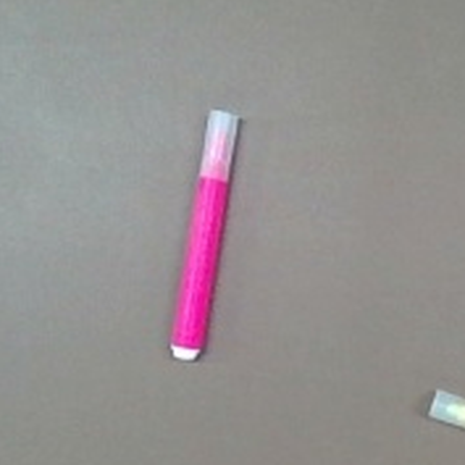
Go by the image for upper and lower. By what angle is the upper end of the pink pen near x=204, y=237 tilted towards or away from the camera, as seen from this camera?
2° away
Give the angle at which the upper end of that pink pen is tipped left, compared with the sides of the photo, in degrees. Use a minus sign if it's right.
-9
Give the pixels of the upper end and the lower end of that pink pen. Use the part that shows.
x=225, y=111 and x=184, y=359
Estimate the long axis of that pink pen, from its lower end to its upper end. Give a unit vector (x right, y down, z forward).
(0.17, -0.98, 0.05)
